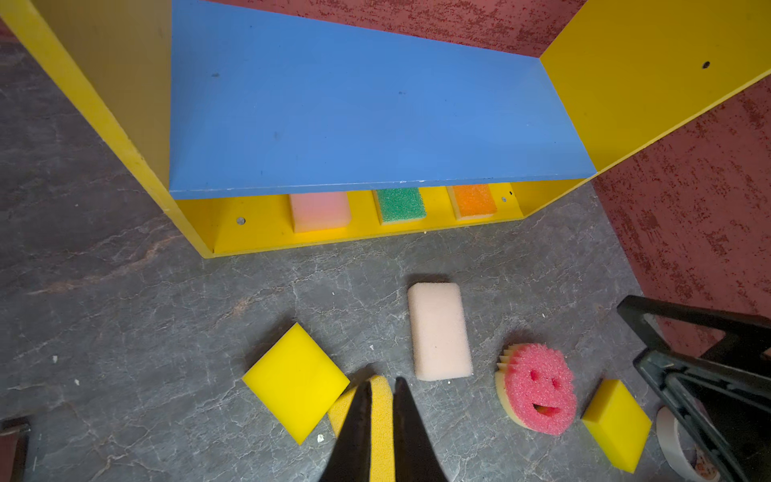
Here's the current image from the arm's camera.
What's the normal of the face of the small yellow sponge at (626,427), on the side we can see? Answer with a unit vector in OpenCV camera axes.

[0.30, -0.37, -0.88]

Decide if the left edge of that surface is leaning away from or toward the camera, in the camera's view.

Toward the camera

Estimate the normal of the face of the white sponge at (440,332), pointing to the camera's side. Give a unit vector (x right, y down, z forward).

[0.27, -0.35, -0.90]

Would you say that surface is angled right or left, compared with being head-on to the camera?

Right

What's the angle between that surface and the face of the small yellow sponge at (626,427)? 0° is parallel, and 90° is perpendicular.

2 degrees

